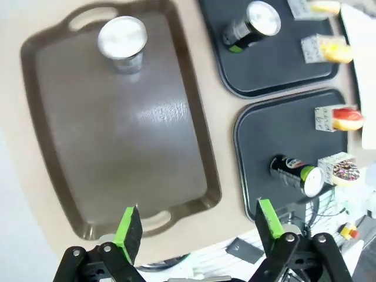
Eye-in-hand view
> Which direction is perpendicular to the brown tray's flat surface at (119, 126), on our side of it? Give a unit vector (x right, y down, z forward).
[0.21, 0.16, -0.97]
